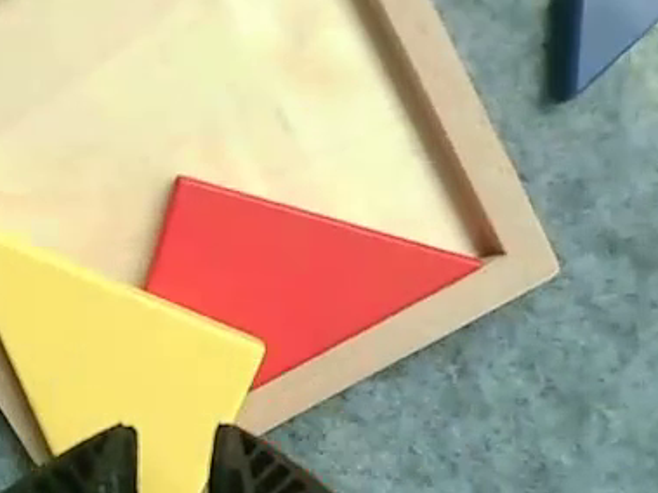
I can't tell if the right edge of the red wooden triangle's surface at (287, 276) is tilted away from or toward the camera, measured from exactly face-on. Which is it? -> away
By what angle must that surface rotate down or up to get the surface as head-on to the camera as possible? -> turn it 7° up
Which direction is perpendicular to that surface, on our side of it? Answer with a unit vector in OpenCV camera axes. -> (0.22, 0.08, -0.97)
